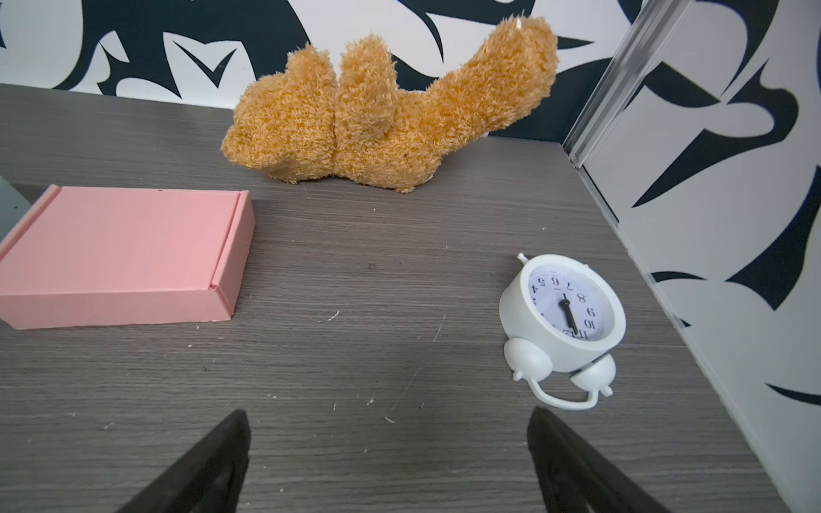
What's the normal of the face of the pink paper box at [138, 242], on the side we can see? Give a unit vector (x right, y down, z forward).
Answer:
x=0.16, y=-0.63, z=-0.76
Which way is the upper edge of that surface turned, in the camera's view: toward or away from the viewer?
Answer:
Away from the viewer.
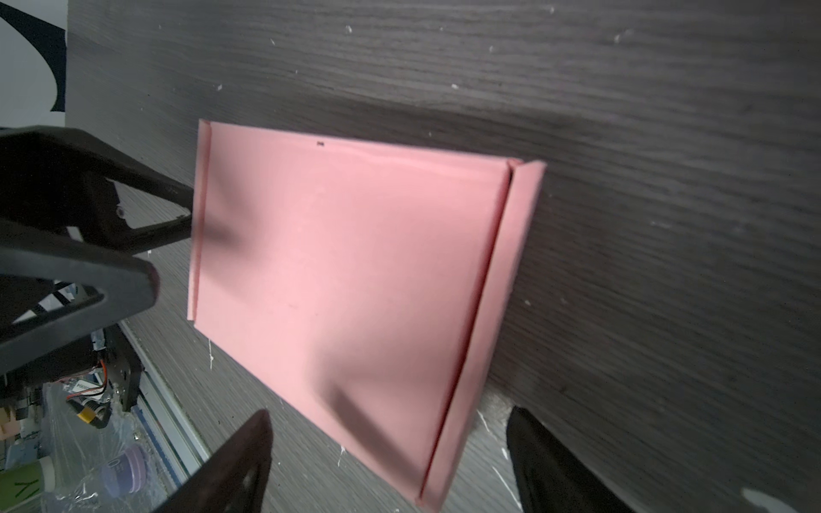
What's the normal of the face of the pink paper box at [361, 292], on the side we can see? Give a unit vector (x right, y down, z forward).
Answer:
x=-0.45, y=0.03, z=-0.89
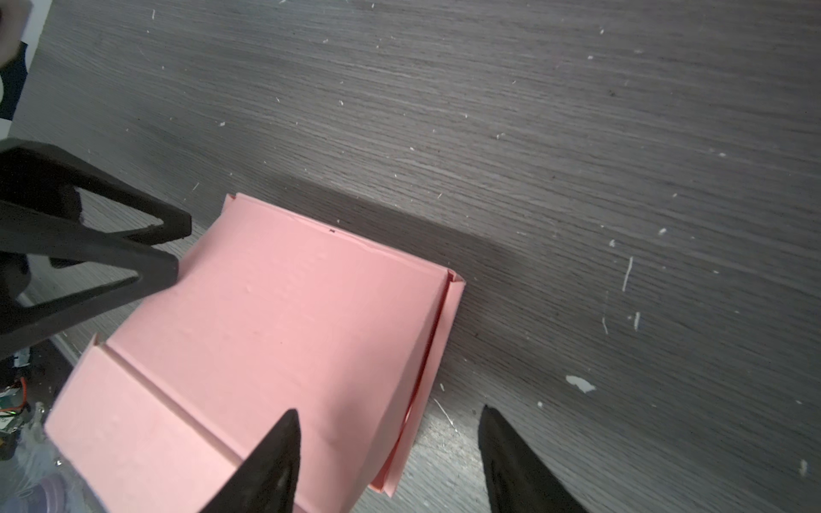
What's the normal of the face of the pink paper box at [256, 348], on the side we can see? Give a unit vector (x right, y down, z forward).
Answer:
x=-0.13, y=-0.45, z=-0.89
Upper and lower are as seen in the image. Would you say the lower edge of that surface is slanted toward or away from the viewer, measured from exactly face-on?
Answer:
Toward the viewer.
